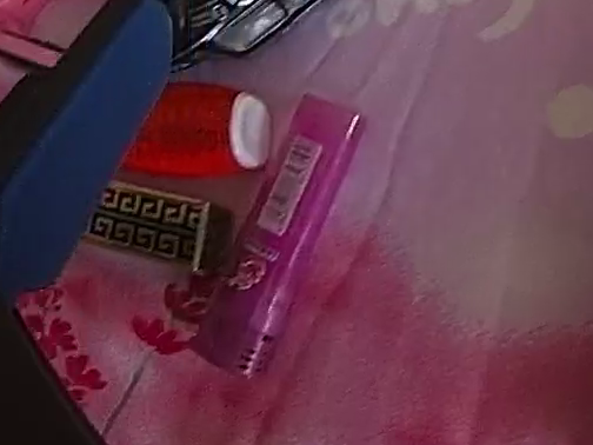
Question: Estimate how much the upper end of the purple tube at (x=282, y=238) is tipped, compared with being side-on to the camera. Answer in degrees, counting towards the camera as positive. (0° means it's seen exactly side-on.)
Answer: 5

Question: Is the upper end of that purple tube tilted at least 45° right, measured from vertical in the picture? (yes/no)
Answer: No

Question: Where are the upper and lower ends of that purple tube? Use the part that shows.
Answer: (x=336, y=104) and (x=228, y=370)

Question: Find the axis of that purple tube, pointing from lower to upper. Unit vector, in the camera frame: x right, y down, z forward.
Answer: (0.37, -0.93, -0.06)

